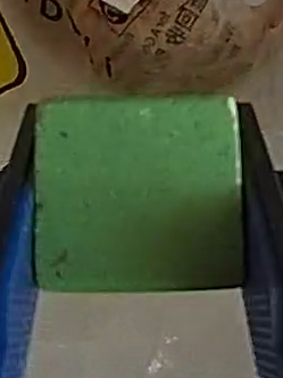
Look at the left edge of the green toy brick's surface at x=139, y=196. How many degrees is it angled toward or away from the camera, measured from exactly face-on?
1° away
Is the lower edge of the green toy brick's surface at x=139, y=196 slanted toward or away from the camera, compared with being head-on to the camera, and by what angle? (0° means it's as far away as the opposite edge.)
3° away
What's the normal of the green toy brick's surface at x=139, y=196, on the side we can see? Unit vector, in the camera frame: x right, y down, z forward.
x=-0.02, y=0.03, z=-1.00
